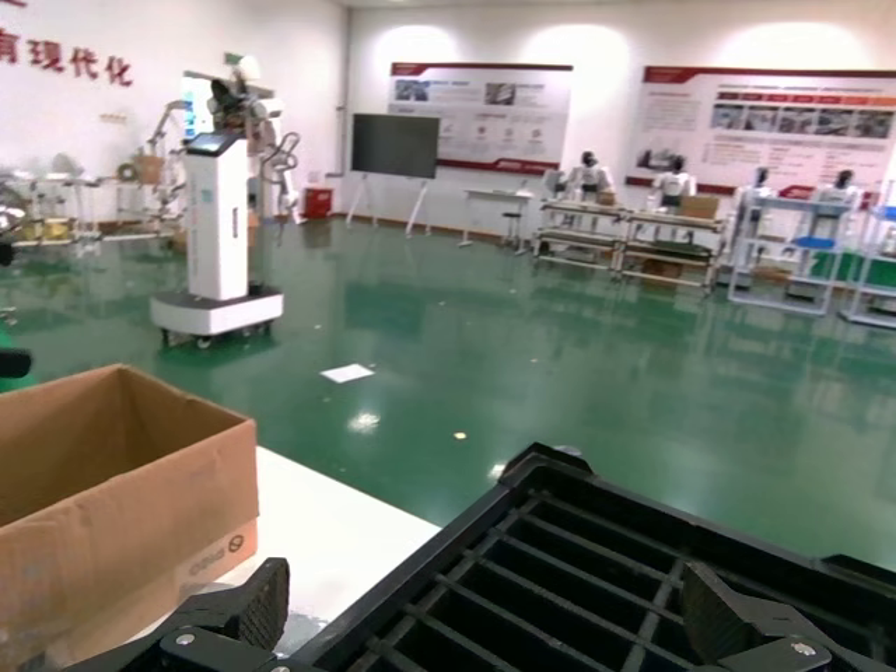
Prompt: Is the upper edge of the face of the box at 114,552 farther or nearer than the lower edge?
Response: Nearer

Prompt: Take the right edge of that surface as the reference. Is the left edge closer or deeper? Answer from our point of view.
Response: Closer

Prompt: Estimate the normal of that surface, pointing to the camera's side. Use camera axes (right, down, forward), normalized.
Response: x=0.86, y=0.23, z=-0.45

